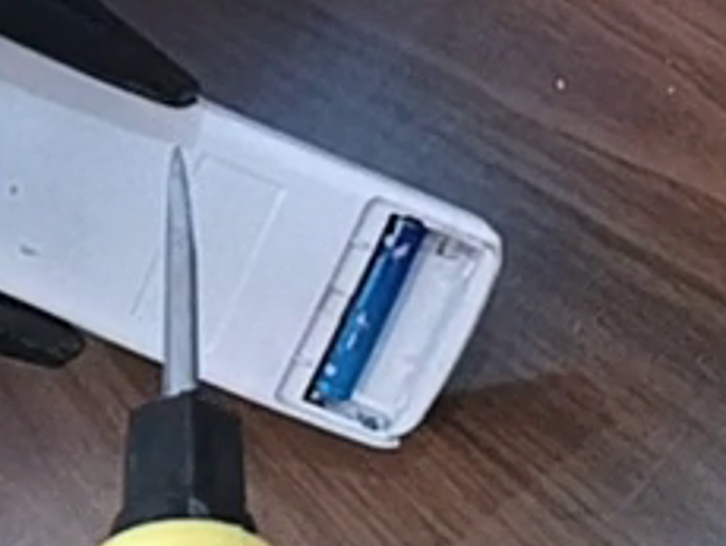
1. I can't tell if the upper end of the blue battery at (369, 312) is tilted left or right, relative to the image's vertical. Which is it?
Right
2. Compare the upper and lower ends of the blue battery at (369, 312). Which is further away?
Lower
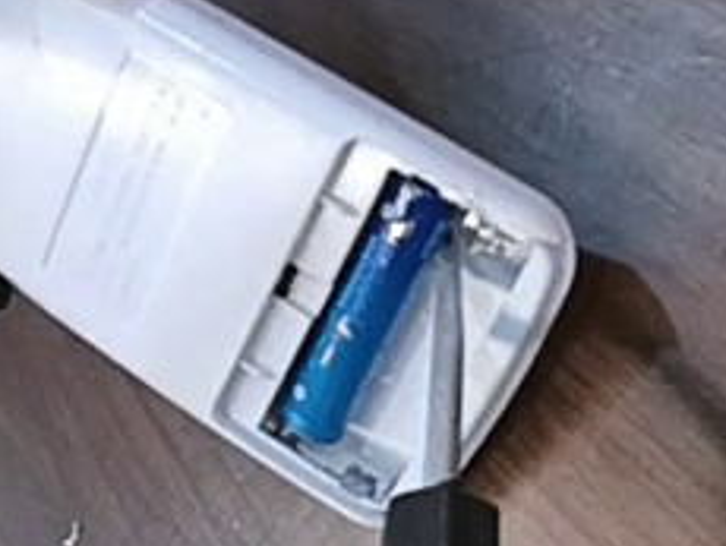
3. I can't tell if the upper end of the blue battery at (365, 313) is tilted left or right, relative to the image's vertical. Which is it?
Right
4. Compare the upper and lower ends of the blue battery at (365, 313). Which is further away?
Lower
